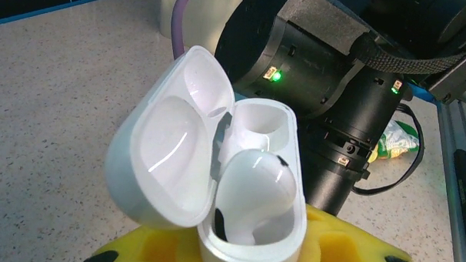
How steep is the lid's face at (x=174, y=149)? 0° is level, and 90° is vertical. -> 40 deg
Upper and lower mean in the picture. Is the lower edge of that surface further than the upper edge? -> nope
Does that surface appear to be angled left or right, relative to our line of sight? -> right
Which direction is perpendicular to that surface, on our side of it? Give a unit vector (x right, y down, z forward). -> x=0.77, y=-0.38, z=-0.51
